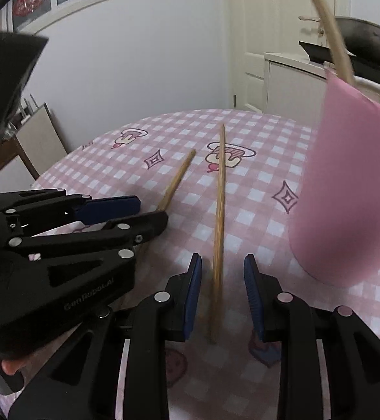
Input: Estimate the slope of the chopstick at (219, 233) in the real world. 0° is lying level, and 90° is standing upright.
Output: 0 deg
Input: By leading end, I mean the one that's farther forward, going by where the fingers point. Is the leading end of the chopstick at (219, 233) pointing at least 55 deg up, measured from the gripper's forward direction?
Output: no
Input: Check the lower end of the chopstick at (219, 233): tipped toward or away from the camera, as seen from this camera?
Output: toward
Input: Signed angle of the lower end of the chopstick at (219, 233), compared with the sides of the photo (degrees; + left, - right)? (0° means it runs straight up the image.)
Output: 2
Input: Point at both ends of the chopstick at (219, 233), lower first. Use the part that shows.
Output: (215, 342) and (223, 123)
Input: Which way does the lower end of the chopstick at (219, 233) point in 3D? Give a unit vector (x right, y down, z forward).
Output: x=-0.12, y=0.78, z=-0.61
